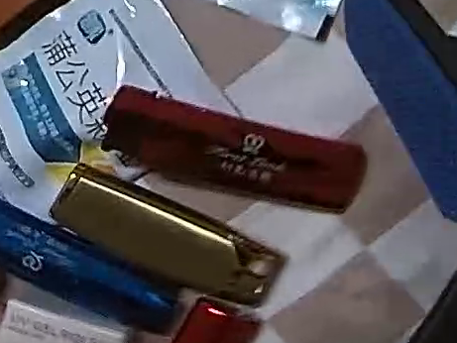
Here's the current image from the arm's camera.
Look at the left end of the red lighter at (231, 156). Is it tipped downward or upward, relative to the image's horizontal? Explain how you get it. Ends: left (104, 115); right (361, 187)
Result: up
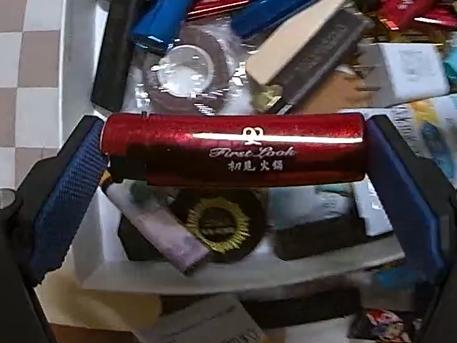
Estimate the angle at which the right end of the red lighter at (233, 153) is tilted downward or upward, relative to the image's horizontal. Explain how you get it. Ends: right (365, 147); left (100, 147)
Result: 0 deg
